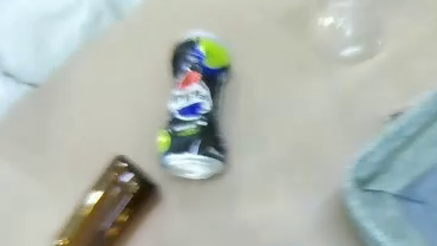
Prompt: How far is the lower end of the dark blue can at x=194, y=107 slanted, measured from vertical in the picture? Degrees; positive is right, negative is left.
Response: -6

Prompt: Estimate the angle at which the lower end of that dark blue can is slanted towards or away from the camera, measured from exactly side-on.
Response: 26° towards

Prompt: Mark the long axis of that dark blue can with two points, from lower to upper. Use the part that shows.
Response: x=188, y=179 and x=204, y=35

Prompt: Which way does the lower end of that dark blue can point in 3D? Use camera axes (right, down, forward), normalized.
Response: (-0.07, 0.91, -0.41)

